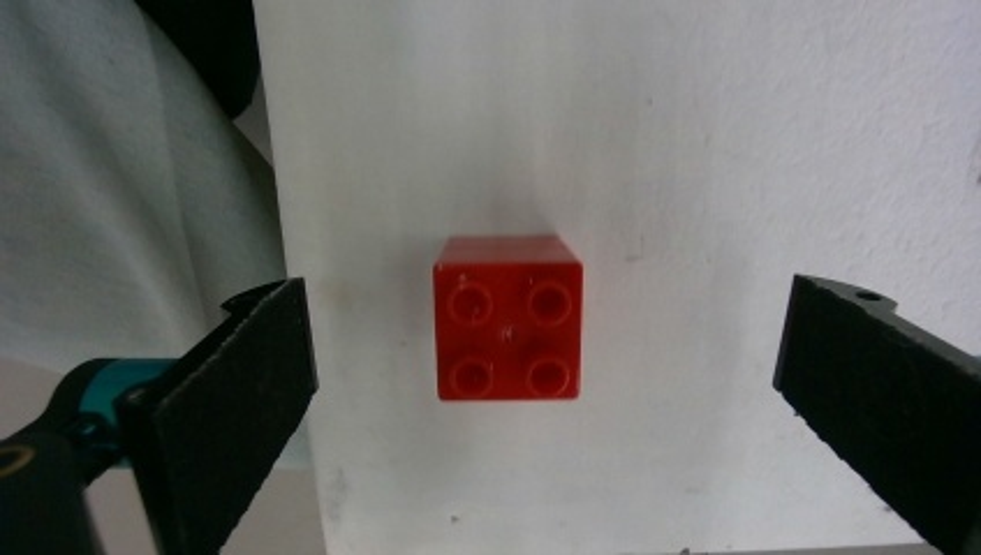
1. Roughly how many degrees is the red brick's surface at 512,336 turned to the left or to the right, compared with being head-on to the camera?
7 degrees right
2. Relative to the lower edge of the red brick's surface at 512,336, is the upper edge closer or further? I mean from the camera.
Closer
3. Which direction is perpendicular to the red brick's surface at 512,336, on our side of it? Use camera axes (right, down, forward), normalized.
x=0.07, y=0.19, z=-0.98
